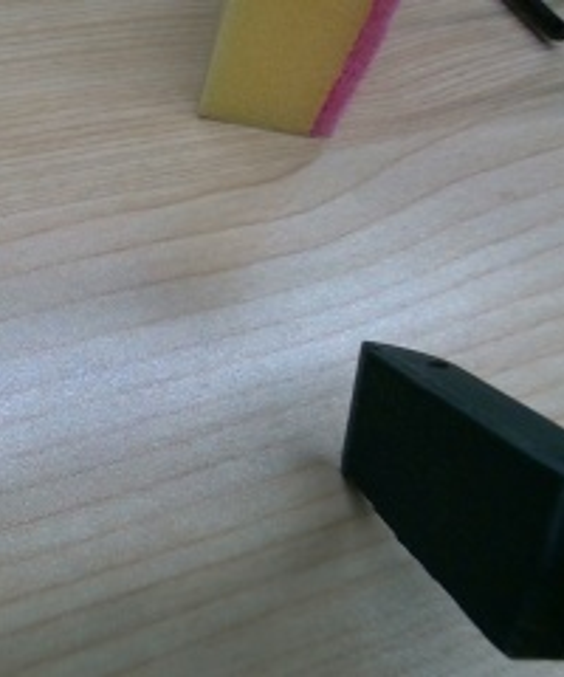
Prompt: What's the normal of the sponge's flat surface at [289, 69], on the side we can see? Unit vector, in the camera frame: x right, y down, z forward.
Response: (-0.06, 0.84, -0.54)

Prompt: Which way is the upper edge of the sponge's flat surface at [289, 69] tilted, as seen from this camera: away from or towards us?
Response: Towards us.

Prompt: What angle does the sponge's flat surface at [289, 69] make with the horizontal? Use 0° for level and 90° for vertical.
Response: 88 deg.

